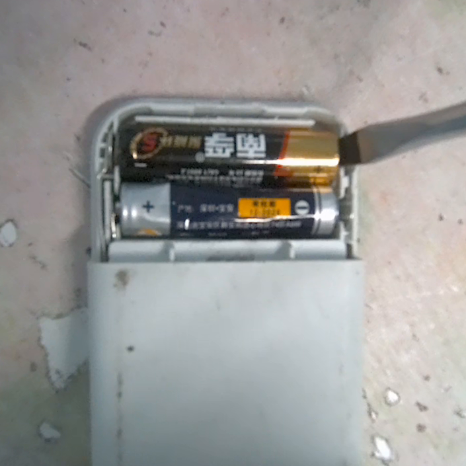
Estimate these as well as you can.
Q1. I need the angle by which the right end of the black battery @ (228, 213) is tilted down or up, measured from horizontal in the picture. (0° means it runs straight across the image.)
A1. Down by 2°

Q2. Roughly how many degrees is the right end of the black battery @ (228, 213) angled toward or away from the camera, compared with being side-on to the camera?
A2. Away from the camera by 7°

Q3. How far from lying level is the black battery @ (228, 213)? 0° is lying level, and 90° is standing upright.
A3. 0°

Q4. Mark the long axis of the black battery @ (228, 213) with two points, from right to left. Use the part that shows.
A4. (338, 217) and (117, 210)

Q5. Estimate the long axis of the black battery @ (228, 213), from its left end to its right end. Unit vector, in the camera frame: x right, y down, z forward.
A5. x=0.99, y=0.03, z=0.13

